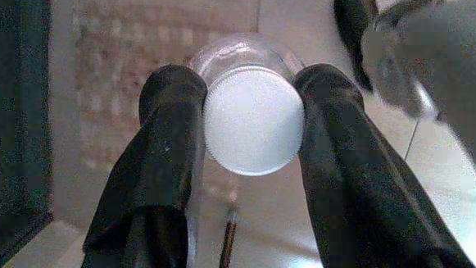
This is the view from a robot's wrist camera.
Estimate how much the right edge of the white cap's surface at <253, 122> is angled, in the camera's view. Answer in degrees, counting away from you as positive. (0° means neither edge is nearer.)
4
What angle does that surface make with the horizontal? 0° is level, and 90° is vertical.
14°
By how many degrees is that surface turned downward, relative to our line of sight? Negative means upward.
16
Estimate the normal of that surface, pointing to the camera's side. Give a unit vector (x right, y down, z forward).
[0.02, 0.31, -0.95]
